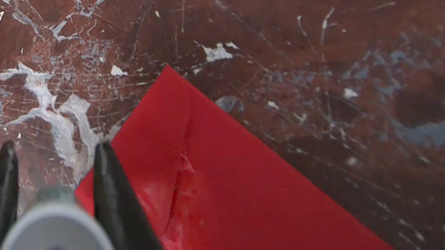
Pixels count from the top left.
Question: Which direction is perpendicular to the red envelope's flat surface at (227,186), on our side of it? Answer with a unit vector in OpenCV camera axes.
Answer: (0.24, 0.00, -0.97)

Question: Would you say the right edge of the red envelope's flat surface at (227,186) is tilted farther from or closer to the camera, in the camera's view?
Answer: Farther

